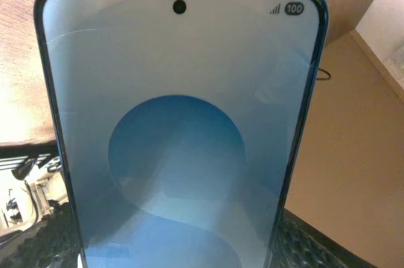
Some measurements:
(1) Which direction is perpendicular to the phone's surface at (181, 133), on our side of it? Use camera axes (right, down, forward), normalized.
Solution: [0.07, 0.37, -0.93]
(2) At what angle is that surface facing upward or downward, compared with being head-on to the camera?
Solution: Down by 22 degrees.
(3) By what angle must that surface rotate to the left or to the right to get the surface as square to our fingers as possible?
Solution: Turn it right by 1 degree.
